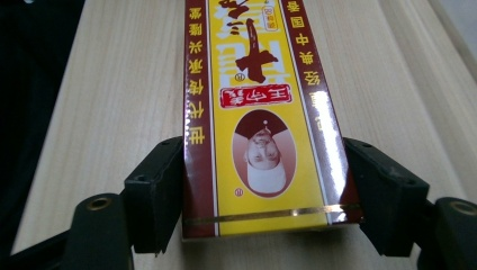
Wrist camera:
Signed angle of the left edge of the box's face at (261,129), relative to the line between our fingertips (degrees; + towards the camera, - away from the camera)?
-1
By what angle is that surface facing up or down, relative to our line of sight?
Up by 23 degrees
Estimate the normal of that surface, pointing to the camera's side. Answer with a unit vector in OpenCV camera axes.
(-0.01, -0.37, -0.93)
